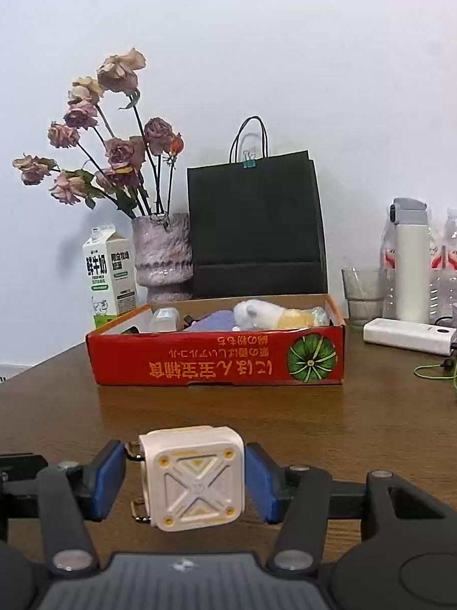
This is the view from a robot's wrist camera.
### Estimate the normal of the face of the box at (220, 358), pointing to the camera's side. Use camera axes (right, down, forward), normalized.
[-0.17, 0.25, -0.95]

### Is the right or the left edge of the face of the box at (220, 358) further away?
left

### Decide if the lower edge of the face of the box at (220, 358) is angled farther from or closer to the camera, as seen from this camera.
farther

